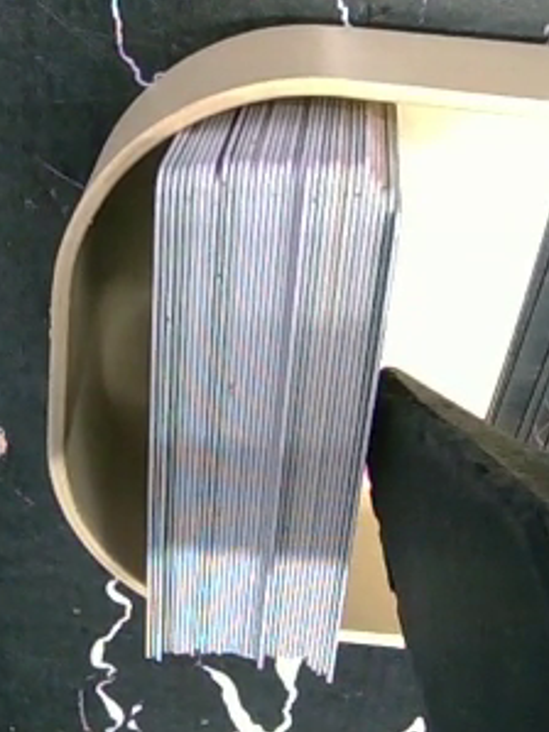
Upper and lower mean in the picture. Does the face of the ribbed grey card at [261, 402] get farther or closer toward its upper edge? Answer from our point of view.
closer

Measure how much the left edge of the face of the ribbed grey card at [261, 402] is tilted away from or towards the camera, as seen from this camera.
towards the camera by 3°

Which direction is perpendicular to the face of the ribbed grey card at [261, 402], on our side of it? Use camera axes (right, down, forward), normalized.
x=0.05, y=0.53, z=-0.85

